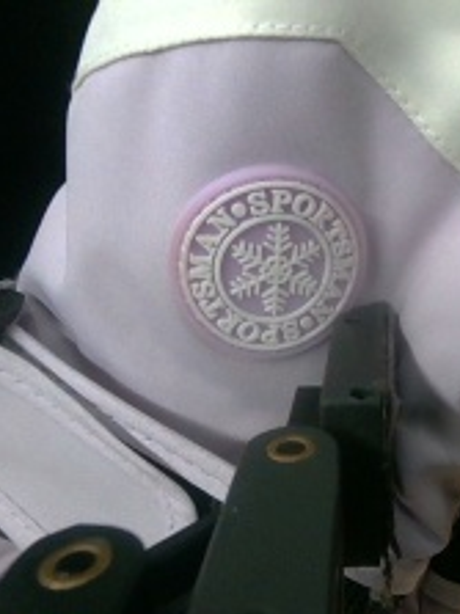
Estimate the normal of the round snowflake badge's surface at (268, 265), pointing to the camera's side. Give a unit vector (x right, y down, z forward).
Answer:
[-0.14, 0.37, -0.92]
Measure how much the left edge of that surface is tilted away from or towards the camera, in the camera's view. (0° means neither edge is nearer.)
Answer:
away by 5°
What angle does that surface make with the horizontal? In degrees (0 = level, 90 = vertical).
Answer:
62°
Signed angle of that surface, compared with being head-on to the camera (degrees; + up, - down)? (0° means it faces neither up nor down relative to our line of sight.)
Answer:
-18
